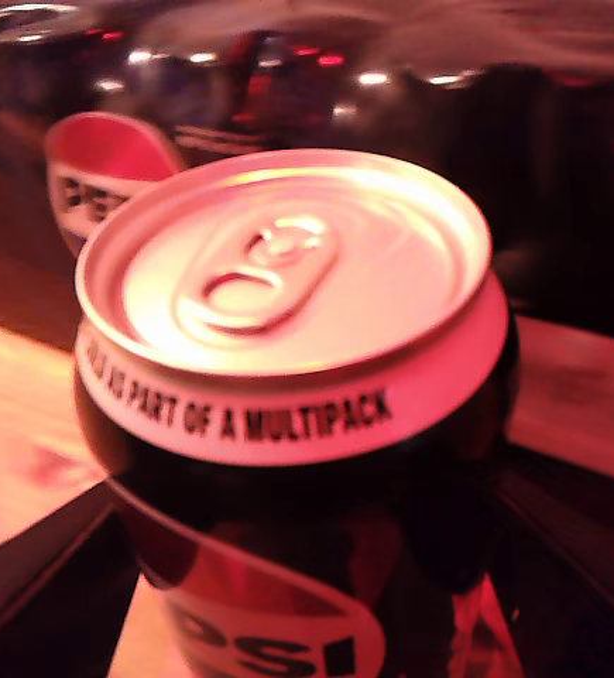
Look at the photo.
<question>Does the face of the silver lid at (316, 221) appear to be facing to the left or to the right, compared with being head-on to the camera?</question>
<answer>To the left.</answer>
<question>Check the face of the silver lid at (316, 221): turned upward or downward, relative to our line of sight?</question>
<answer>Upward.</answer>
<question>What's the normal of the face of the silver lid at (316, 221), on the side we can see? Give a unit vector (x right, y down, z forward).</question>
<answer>[-0.11, -0.70, -0.71]</answer>
